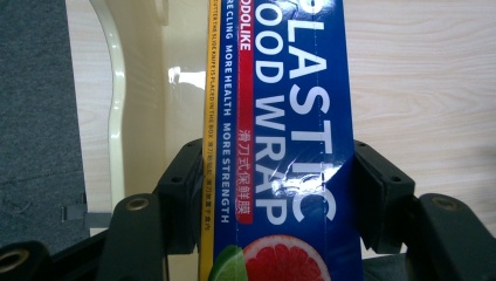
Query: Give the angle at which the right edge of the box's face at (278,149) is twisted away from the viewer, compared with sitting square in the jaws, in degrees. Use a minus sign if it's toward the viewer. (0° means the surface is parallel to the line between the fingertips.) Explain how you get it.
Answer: Normal (right, down, forward): (0.07, -0.22, -0.97)
Line between the fingertips: (1.00, 0.00, 0.00)
Result: 4
